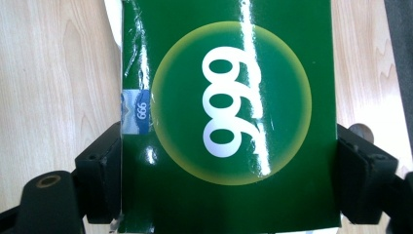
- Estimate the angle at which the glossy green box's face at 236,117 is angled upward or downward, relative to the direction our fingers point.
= upward by 19°
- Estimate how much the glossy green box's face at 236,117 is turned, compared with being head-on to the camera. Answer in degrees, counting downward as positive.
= -1
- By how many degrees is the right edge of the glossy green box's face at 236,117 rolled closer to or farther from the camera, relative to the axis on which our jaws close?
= farther from the camera by 1°
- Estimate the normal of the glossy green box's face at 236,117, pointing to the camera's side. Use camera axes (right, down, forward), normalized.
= [0.02, -0.02, -1.00]
